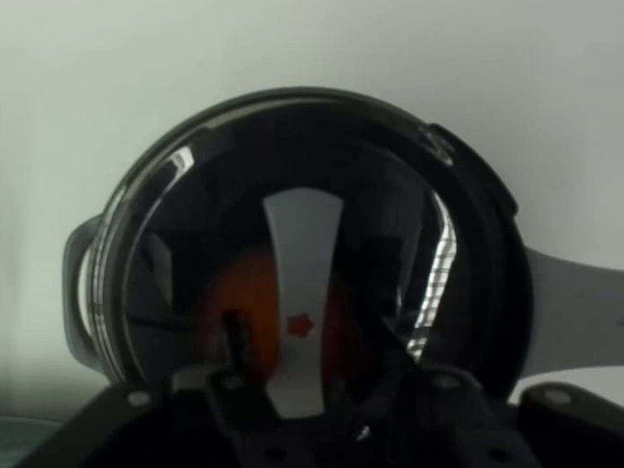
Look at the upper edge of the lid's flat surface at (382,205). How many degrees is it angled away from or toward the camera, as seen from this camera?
9° toward the camera
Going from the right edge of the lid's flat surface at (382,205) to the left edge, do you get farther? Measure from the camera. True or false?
false
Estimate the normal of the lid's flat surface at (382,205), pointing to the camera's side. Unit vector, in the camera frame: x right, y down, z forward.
[0.08, 0.19, -0.98]
